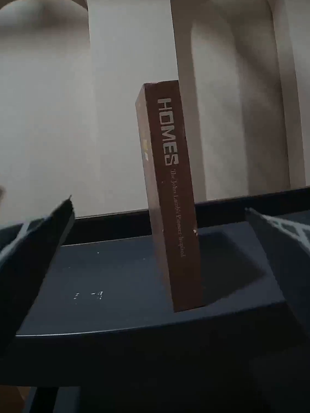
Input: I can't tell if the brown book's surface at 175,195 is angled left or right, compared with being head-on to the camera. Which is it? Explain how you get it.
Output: Normal (right, down, forward): [0.13, 0.25, -0.96]
Result: Right.
